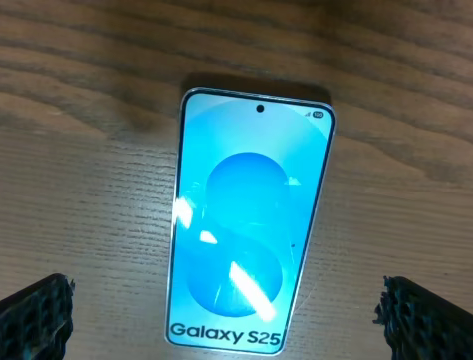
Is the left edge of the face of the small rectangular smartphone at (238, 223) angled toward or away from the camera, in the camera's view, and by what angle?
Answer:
2° toward the camera
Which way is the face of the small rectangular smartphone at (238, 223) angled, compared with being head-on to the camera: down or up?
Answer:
down
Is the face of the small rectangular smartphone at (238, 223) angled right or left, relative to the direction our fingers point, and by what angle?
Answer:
0°
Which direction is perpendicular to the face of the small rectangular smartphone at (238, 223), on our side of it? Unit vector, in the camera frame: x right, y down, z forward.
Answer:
(0.03, 0.33, -0.94)
